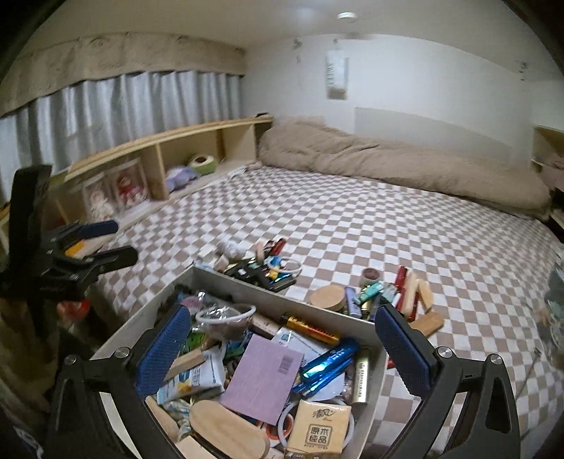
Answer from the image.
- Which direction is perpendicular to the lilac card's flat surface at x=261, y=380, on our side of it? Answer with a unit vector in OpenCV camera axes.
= (0.11, -0.68, -0.72)
